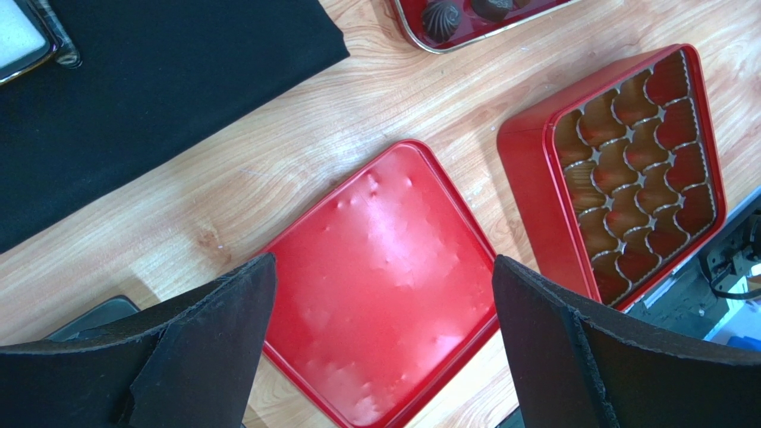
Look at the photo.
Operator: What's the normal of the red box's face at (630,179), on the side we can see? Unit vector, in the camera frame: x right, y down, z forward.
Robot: [0.28, 0.08, -0.96]
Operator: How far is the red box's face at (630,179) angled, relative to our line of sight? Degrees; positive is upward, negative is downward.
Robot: -1
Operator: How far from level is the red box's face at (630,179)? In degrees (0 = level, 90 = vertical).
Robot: 5 degrees.
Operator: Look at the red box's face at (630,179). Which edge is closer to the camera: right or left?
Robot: Left.
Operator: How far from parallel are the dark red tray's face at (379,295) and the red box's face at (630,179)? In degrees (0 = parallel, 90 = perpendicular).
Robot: 6 degrees.
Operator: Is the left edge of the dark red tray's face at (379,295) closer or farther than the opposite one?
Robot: Closer.
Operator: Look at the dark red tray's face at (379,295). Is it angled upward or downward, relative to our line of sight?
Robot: Down.
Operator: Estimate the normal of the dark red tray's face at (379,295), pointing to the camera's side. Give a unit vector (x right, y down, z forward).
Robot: [0.37, 0.11, -0.92]
